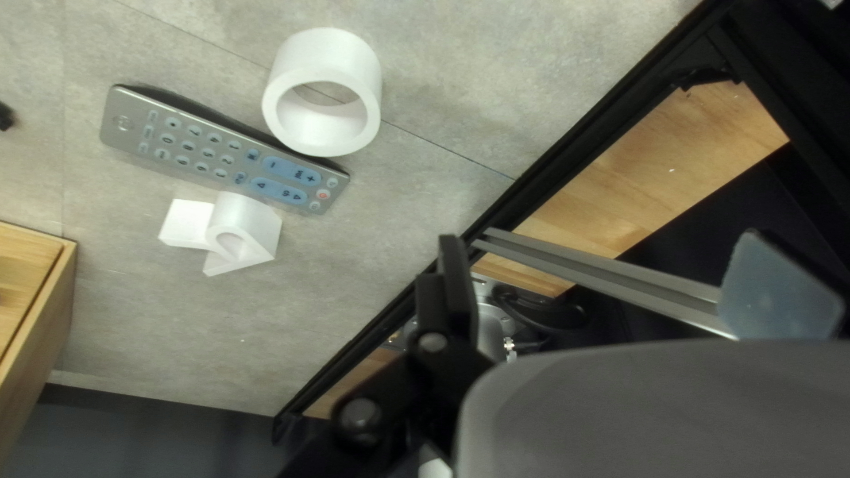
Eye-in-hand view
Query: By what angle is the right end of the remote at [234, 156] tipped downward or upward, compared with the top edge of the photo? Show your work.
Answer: Ends: right [341, 199]; left [104, 104]
Result: Downward by 22°
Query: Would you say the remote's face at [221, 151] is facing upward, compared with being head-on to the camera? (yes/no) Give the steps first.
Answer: Normal (right, down, forward): (0.10, 0.79, -0.60)
Result: No
